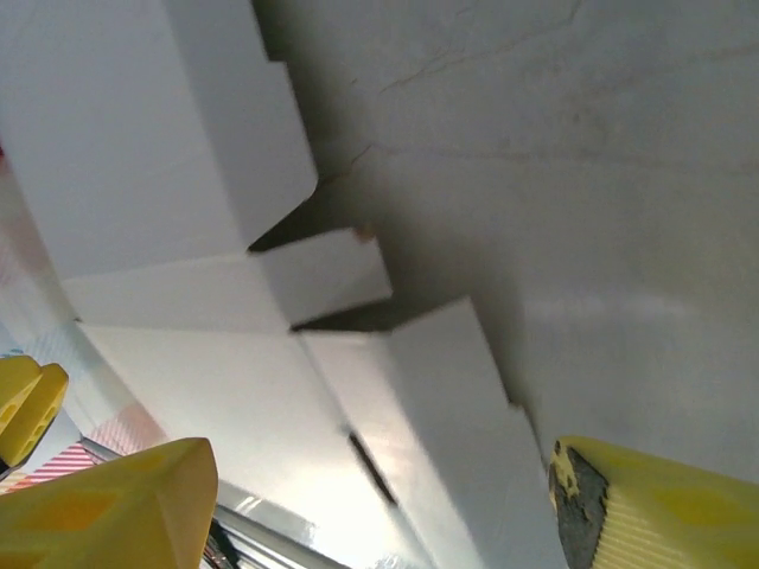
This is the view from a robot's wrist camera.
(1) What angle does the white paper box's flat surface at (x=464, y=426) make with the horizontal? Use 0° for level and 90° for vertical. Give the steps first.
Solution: Normal (right, down, forward): [0.33, 0.35, -0.88]
Up: [-0.56, 0.47, -0.68]
Result: 55°
